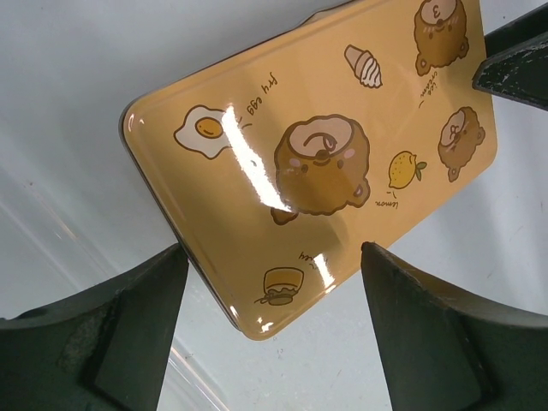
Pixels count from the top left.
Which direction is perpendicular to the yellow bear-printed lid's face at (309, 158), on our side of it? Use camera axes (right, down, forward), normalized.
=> x=0.41, y=0.19, z=-0.89
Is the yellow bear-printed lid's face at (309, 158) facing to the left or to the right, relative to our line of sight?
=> Right.
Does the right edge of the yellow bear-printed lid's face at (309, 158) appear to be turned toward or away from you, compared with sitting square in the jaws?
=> Away.
